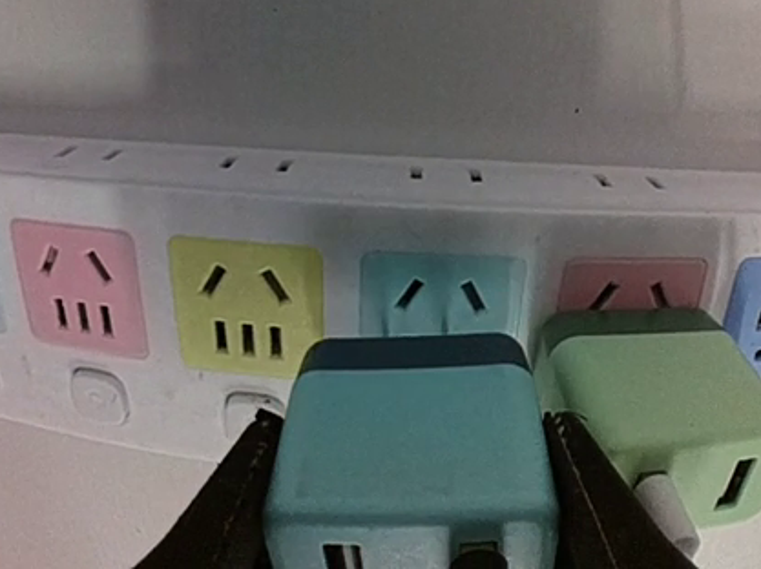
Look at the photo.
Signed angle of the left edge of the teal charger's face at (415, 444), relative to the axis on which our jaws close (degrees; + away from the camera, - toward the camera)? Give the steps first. Normal (right, down, forward): x=-0.04, y=-0.84, z=-0.54
Line between the fingertips: x=1.00, y=-0.01, z=-0.05
Result: 0
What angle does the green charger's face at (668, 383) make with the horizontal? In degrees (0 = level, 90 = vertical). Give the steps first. Normal (right, down, forward): x=0.01, y=-0.87, z=-0.49
Up: x=-0.05, y=0.46, z=-0.88
Result: 88°.
